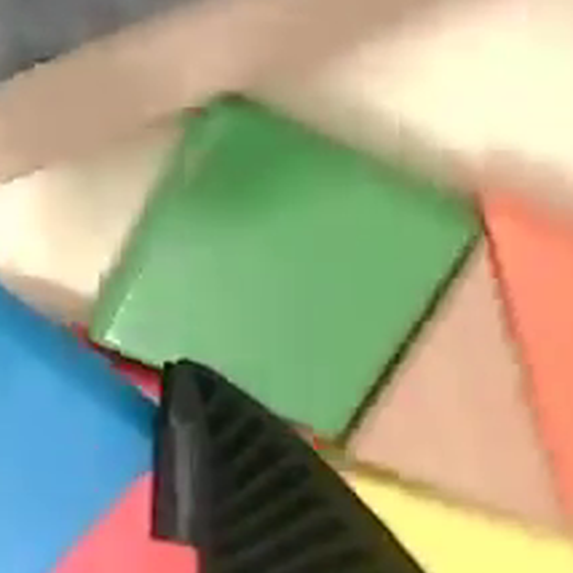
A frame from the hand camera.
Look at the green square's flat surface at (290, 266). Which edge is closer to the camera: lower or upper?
the upper edge
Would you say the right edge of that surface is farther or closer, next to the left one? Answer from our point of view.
farther
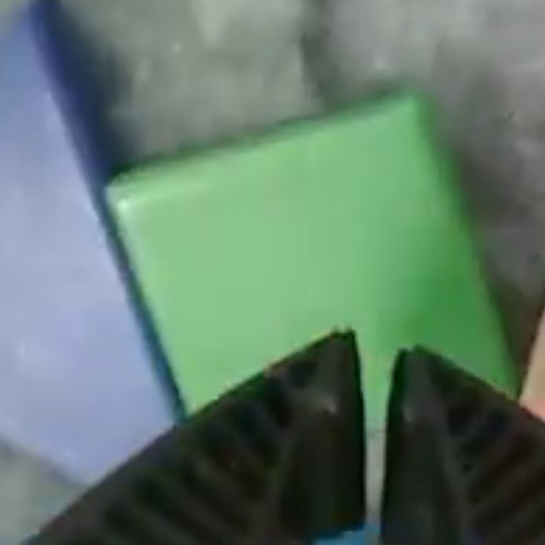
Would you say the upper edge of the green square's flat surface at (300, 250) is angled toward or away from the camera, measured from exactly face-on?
toward the camera
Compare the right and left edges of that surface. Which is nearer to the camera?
the right edge
